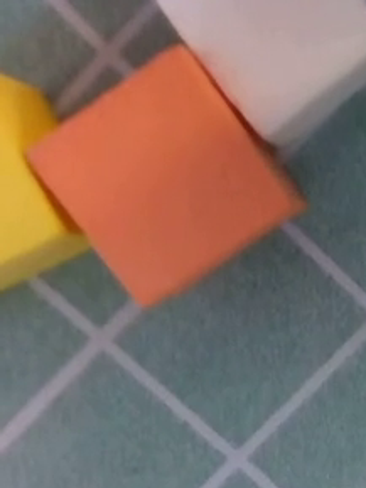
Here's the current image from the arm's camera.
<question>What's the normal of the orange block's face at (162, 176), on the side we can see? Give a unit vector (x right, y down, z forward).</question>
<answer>x=-0.21, y=-0.01, z=-0.98</answer>
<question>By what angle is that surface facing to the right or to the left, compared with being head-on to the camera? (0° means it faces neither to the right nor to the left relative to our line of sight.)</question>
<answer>to the left by 13°</answer>
